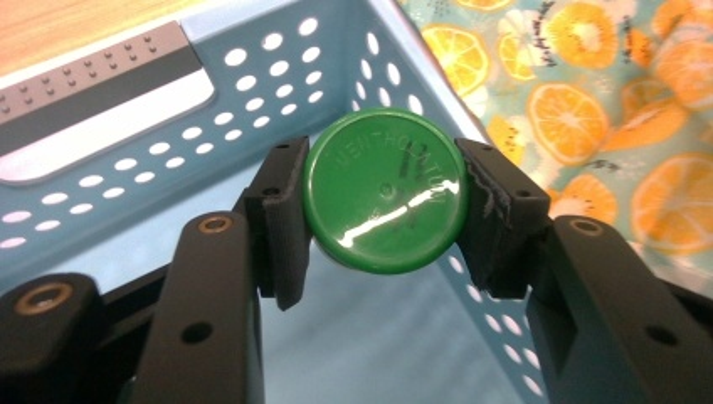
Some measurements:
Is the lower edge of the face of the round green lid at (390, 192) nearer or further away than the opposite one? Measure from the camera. Nearer
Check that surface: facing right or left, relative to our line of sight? Right
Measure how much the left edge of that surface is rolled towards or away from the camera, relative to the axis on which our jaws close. Towards by 5°
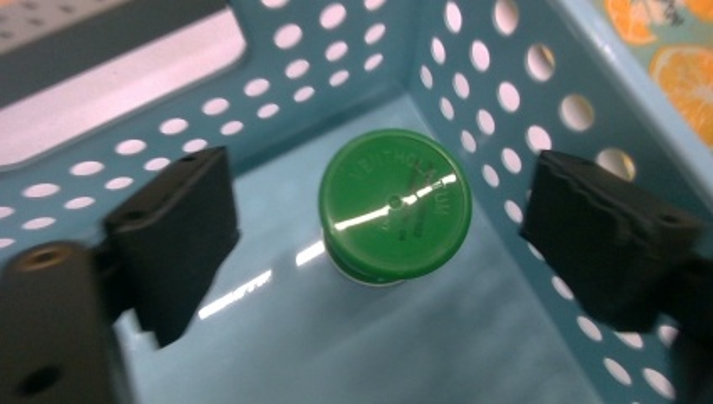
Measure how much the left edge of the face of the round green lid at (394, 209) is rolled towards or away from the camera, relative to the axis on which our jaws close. Towards by 3°
